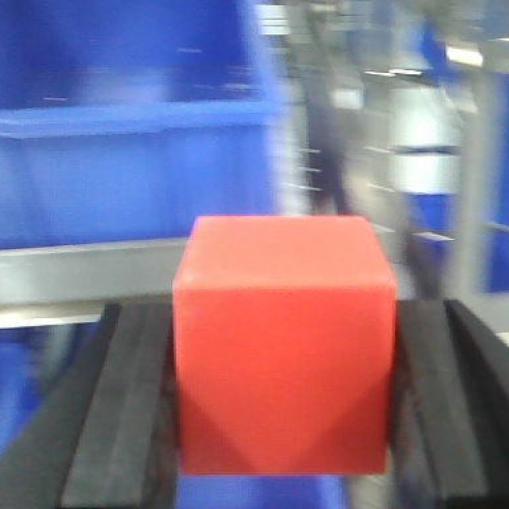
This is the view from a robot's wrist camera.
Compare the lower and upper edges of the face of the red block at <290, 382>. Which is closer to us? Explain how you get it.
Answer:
Normal (right, down, forward): (-0.01, 0.49, -0.87)
Result: The upper edge
